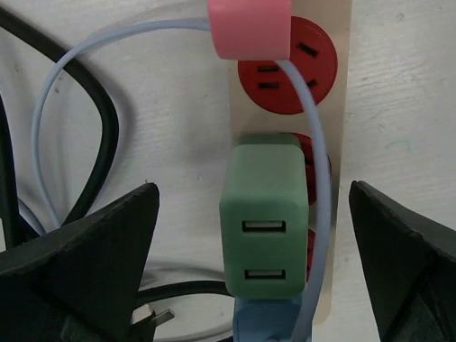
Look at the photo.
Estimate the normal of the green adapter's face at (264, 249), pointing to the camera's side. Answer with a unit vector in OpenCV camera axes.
[-0.11, 0.45, -0.88]
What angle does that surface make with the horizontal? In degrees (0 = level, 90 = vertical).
2°
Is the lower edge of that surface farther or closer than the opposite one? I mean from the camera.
Farther
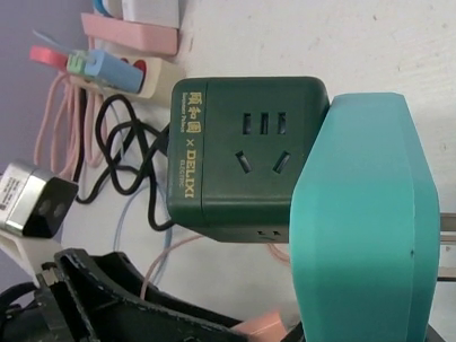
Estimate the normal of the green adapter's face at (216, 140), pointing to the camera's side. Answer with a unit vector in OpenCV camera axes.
[-0.32, -0.29, -0.90]
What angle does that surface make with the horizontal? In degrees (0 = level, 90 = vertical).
35°
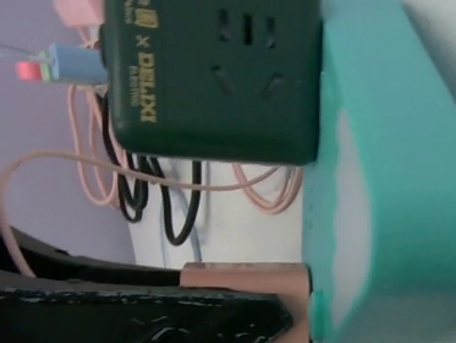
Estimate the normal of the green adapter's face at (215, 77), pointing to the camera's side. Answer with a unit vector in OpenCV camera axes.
[-0.08, 0.02, -1.00]
